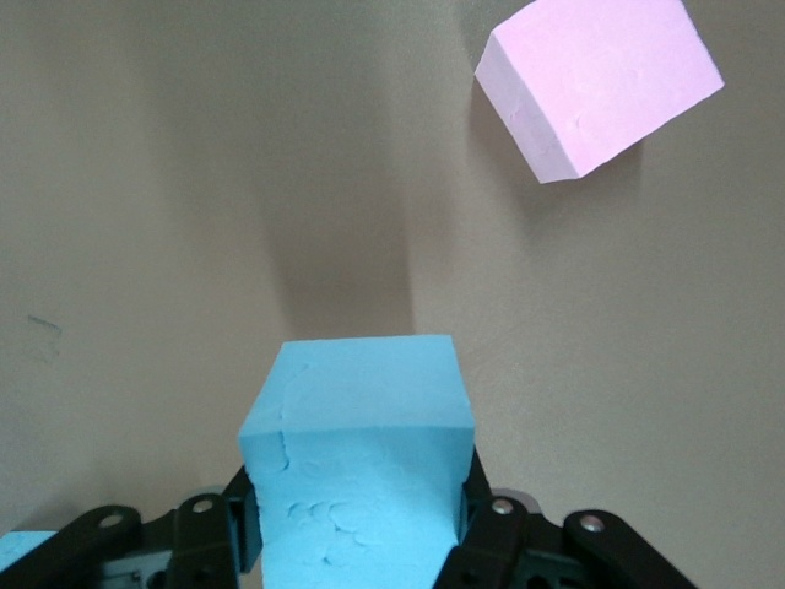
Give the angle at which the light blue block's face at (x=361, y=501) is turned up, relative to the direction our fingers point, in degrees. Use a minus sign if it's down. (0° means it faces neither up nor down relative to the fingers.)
-12
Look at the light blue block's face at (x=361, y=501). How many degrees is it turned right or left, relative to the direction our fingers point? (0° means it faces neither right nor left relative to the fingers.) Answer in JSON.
{"direction": "right", "degrees": 3}
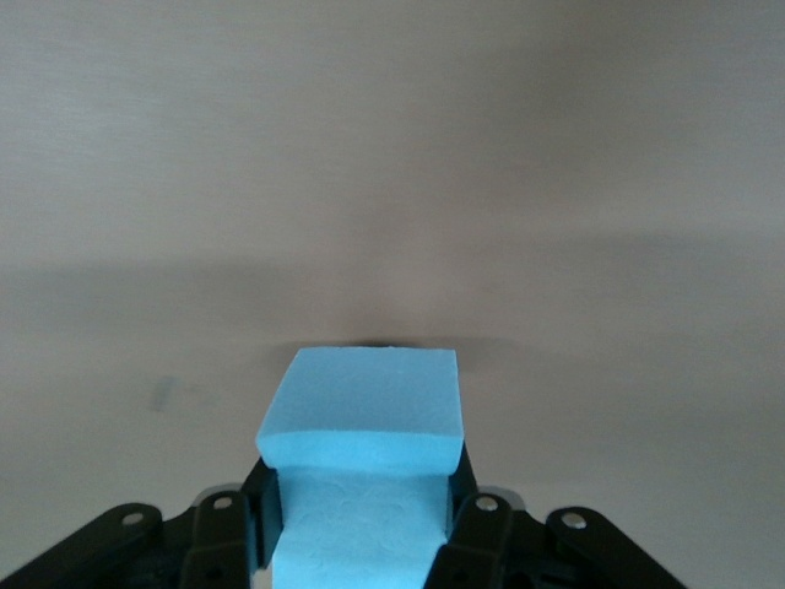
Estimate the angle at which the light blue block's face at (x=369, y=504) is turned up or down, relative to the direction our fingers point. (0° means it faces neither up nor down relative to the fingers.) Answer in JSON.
{"direction": "down", "degrees": 8}
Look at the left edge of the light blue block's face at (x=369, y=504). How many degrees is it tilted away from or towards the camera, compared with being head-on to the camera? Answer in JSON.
{"direction": "away", "degrees": 8}
